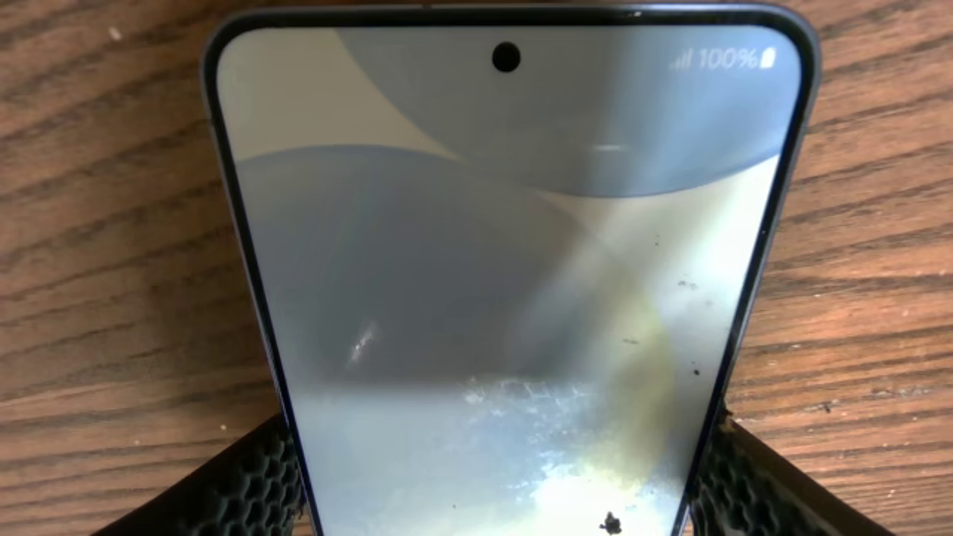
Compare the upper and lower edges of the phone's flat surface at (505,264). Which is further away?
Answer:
Lower
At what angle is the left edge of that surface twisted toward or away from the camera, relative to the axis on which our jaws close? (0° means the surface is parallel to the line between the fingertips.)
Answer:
Away by 1 degree
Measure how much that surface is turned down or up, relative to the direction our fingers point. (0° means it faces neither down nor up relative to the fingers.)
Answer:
Down by 1 degree
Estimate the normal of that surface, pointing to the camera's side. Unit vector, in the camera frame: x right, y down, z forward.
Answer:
x=-0.02, y=0.46, z=-0.89
